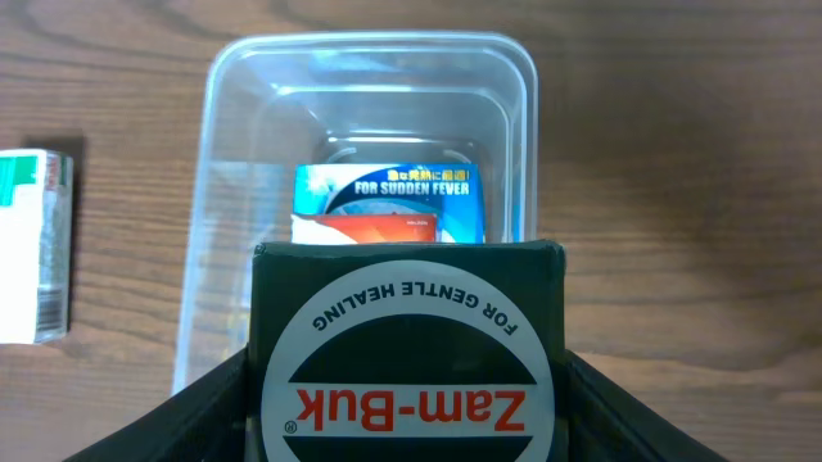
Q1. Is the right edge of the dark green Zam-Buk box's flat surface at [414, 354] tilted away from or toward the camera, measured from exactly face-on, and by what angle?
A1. away by 2 degrees

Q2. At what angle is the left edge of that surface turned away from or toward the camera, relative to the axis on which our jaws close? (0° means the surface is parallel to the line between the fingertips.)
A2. toward by 1 degree

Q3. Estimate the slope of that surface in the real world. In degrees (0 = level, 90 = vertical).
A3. 8 degrees

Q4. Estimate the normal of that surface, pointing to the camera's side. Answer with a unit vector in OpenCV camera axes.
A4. [0.03, -0.12, -0.99]

